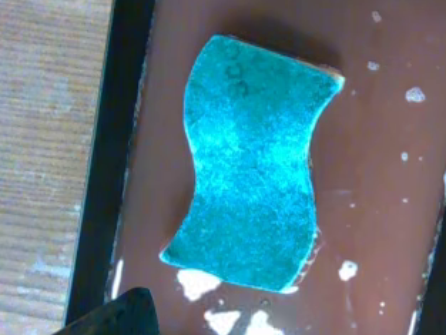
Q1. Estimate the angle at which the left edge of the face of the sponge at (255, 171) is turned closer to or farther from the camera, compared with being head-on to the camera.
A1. 2 degrees farther

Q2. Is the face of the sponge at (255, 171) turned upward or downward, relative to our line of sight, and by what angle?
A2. 12 degrees down

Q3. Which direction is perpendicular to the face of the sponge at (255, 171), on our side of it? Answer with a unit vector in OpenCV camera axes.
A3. [-0.09, 0.19, -0.98]

